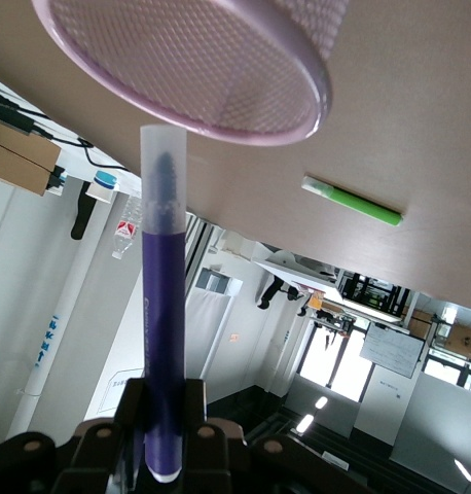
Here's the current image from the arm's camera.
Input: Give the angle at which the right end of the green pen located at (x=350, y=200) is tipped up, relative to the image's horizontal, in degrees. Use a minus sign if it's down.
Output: -23
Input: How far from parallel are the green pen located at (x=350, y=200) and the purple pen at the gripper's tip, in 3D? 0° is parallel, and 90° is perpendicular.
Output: 68 degrees
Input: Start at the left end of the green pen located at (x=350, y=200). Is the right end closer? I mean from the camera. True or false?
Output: false
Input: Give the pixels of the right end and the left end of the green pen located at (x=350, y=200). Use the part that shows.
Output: (x=400, y=222) and (x=302, y=180)
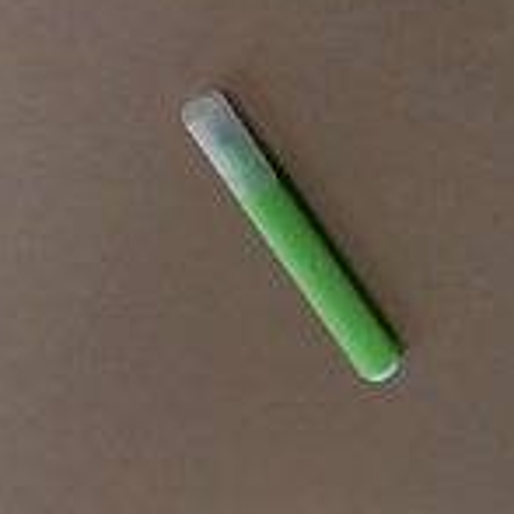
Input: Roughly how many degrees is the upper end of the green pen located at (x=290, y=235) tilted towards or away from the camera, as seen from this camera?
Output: towards the camera by 34 degrees
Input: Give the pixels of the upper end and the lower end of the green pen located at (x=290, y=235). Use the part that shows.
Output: (x=194, y=97) and (x=389, y=377)
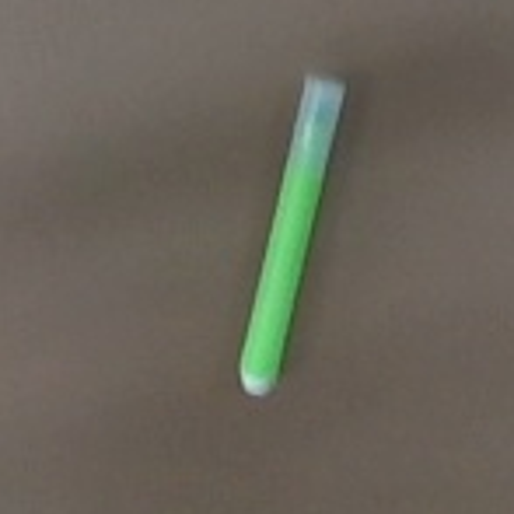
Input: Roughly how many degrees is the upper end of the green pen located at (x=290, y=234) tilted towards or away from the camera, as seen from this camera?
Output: towards the camera by 20 degrees
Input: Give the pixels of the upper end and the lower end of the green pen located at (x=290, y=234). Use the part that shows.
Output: (x=328, y=77) and (x=252, y=393)
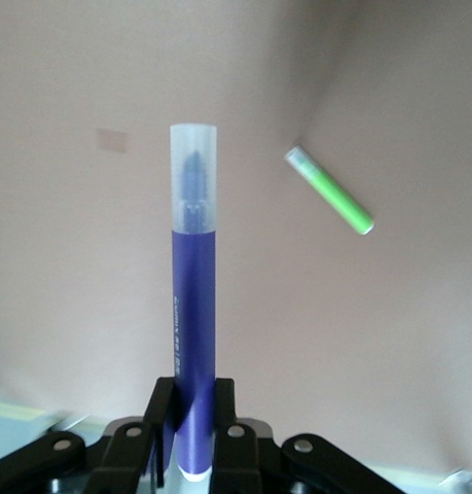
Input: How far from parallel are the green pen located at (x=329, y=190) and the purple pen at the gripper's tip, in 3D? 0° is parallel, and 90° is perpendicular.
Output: 52 degrees
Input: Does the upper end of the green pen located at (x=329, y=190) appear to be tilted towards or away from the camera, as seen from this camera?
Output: towards the camera
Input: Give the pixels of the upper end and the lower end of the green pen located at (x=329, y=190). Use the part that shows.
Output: (x=290, y=150) and (x=369, y=230)
